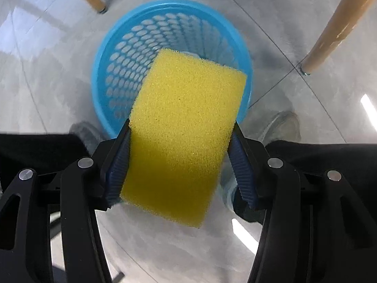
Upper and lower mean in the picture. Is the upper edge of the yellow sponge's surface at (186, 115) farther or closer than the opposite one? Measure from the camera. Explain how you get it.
Normal (right, down, forward): x=-0.04, y=-0.13, z=-0.99
Result: Farther.
